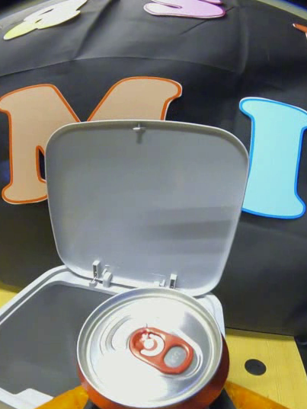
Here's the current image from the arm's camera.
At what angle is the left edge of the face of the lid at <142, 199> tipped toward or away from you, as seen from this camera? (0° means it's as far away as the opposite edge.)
16° away
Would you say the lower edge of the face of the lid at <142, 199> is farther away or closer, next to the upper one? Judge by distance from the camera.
Farther away
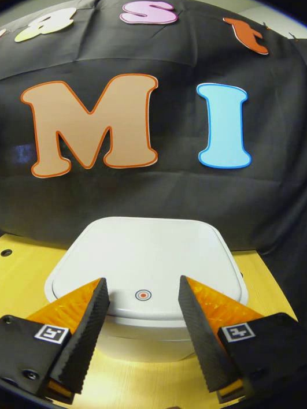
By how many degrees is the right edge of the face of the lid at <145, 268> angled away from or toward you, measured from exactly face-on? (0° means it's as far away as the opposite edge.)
1° away
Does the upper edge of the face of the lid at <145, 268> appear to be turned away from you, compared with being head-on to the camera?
Yes
